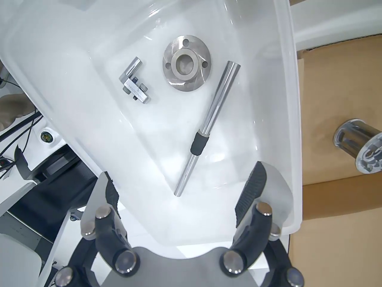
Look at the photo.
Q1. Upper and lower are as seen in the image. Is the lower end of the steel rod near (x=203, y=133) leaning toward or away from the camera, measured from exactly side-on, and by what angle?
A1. Away by 30 degrees.

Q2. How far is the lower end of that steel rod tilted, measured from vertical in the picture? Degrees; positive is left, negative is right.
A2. 24

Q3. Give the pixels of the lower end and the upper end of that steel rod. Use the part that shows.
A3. (x=176, y=196) and (x=234, y=62)

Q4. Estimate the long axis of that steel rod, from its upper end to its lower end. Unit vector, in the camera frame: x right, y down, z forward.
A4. (-0.32, 0.81, 0.49)

